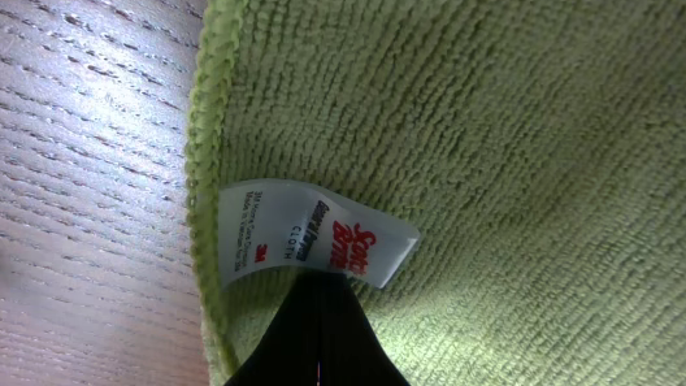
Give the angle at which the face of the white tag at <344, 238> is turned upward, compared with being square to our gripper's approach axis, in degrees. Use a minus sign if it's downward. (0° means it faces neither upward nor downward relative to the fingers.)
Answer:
-5
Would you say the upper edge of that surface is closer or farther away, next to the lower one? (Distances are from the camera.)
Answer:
closer
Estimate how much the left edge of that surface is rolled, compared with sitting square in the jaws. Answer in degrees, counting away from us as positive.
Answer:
2
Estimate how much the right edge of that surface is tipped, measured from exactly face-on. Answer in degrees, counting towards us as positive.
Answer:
-1
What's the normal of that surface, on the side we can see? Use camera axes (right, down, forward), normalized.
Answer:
x=0.01, y=0.57, z=-0.82
